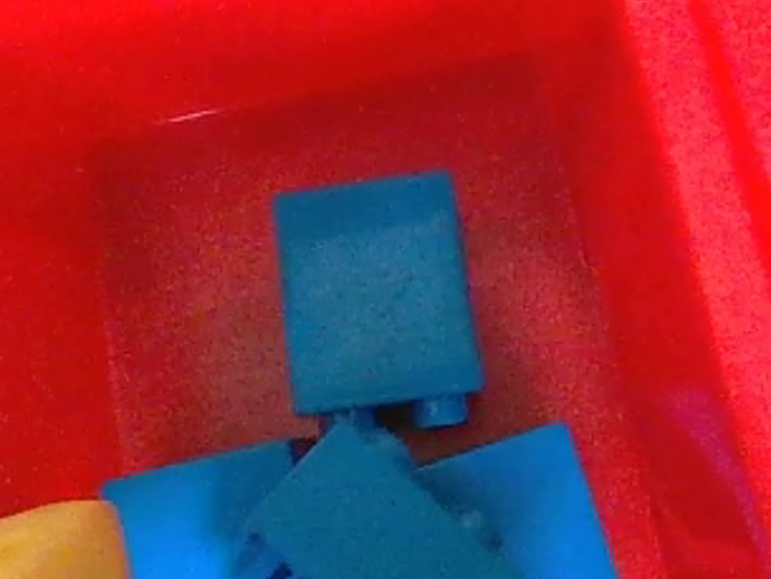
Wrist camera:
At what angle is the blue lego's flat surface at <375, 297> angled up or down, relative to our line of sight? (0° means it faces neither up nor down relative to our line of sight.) 8 degrees up
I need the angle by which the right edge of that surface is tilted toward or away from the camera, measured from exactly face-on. 6 degrees toward the camera
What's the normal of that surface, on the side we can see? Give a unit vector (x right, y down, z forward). [-0.09, -0.15, -0.98]
